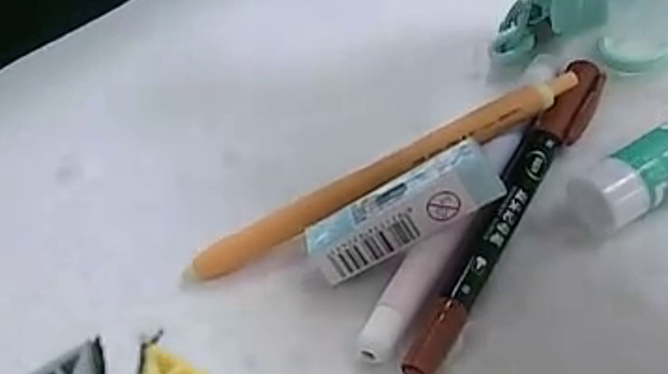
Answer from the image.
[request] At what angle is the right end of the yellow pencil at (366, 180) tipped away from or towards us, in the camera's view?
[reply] 6° away from us
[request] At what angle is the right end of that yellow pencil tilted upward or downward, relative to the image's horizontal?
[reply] 27° upward
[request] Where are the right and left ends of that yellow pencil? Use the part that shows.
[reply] (573, 73) and (183, 275)
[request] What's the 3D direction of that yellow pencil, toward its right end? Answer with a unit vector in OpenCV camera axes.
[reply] x=0.88, y=-0.47, z=0.06
